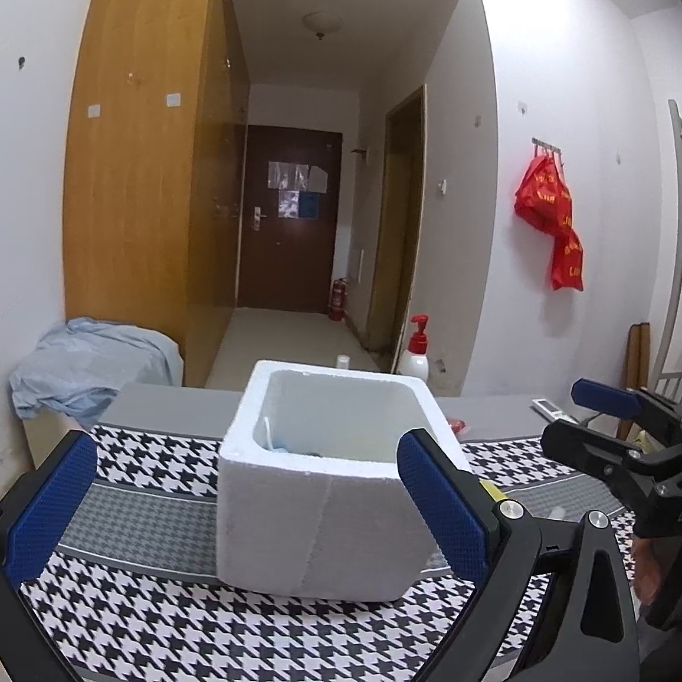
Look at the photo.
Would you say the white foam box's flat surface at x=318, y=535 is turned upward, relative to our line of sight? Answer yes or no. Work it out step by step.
Normal (right, down, forward): [0.07, 0.33, -0.94]
Result: no
